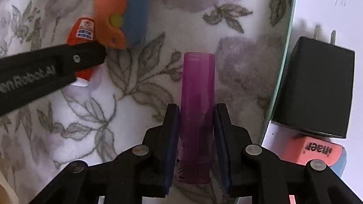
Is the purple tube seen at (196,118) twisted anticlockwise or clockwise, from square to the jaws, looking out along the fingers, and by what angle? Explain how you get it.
Ends: upper (198,52); lower (194,184)
Axis, lower to upper (right, down, forward): (0.04, -1.00, 0.02)
Fingers: (0.05, -0.46, 0.88)
Result: 2 deg clockwise.
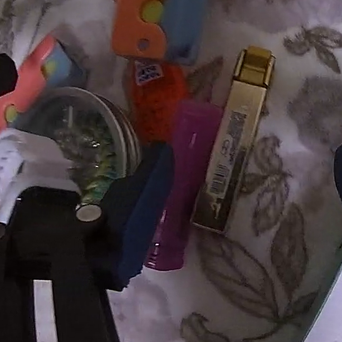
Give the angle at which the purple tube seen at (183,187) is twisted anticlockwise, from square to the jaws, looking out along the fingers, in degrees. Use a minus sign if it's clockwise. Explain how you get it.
Ends: upper (203,101); lower (164,271)
Axis, lower to upper (right, down, forward): (0.23, -0.96, -0.16)
Fingers: (0.21, -0.55, 0.81)
Result: -15
